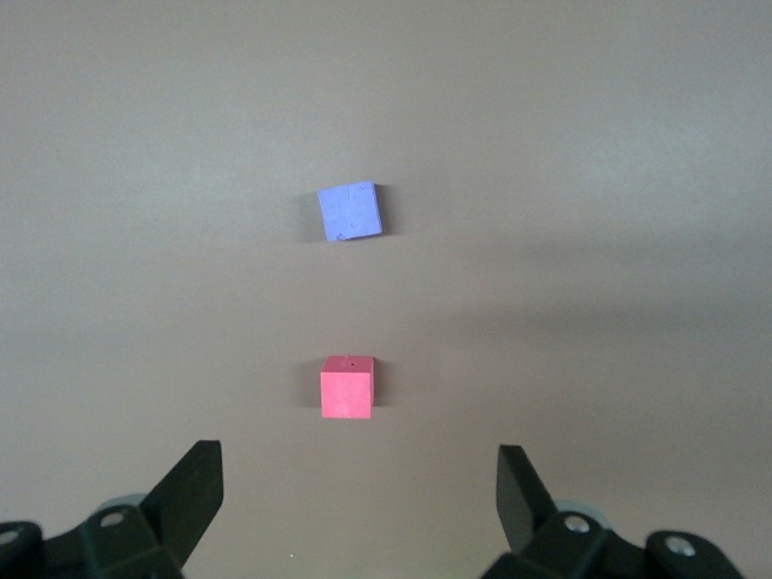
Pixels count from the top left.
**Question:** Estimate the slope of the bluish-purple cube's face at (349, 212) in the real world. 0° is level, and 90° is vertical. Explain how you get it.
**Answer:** Normal (right, down, forward): [-0.01, 0.16, -0.99]
Up: [-0.03, 0.17, -0.99]
Result: 1 deg.

